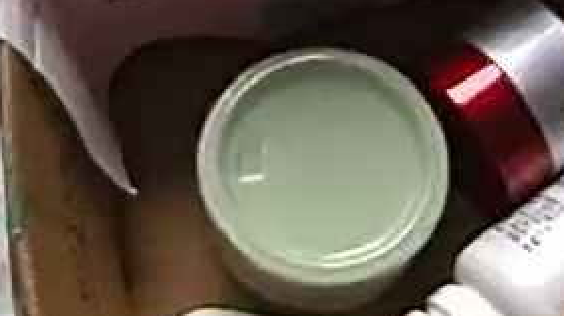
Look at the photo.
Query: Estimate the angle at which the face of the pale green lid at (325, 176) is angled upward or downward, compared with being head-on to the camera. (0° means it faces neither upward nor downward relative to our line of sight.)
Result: Upward by 17°.
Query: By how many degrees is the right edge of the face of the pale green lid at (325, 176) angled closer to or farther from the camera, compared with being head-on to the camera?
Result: Farther from the camera by 3°.
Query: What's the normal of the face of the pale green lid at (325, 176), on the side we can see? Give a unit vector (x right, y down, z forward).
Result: [0.02, -0.31, -0.95]
